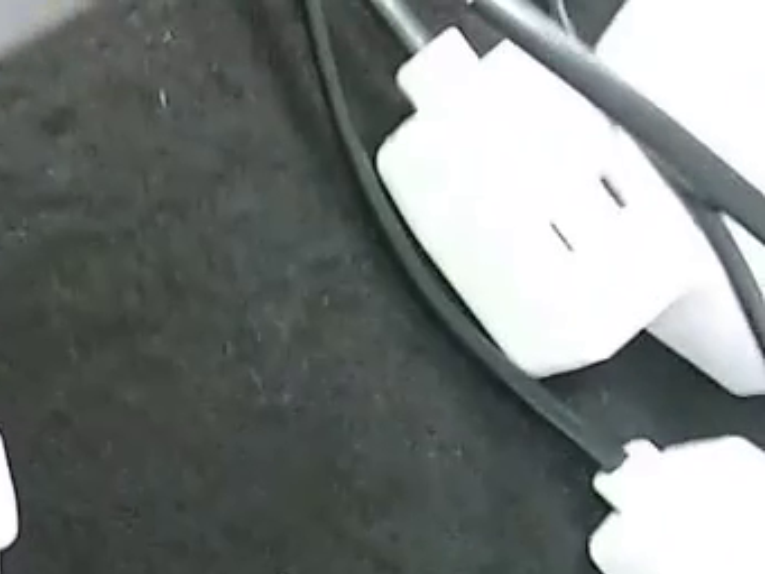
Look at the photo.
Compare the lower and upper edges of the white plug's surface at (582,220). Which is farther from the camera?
Upper
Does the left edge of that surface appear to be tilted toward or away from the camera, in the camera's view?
Toward
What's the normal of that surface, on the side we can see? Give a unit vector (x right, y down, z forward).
x=0.33, y=-0.17, z=-0.93
